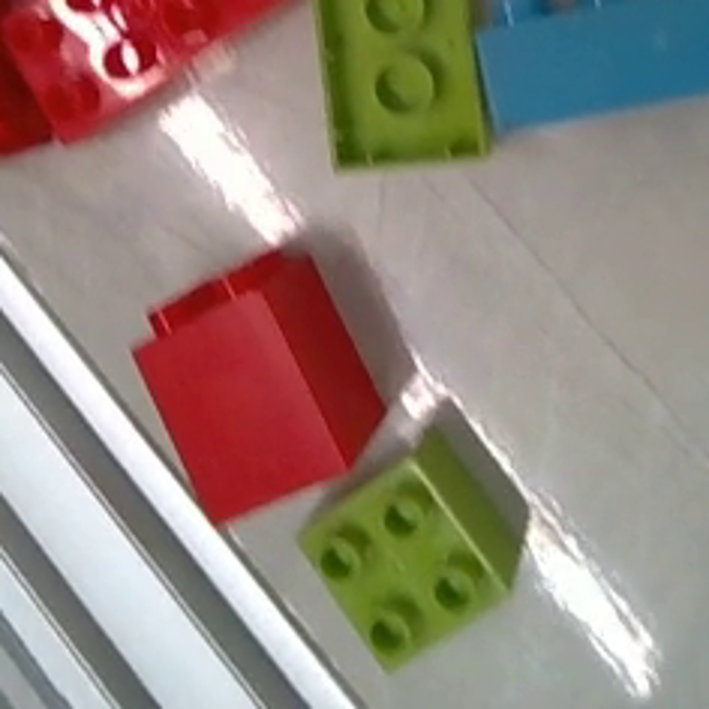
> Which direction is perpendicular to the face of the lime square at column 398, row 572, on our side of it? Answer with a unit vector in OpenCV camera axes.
(-0.20, 0.23, -0.95)
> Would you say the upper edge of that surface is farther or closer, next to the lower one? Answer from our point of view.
closer
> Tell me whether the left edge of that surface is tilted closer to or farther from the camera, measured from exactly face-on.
farther
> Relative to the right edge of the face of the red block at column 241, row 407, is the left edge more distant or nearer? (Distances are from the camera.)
more distant
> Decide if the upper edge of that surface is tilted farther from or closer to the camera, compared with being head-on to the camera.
closer
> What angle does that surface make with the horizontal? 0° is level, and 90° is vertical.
1 degree
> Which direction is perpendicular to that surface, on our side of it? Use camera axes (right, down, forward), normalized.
(-0.25, 0.26, -0.93)
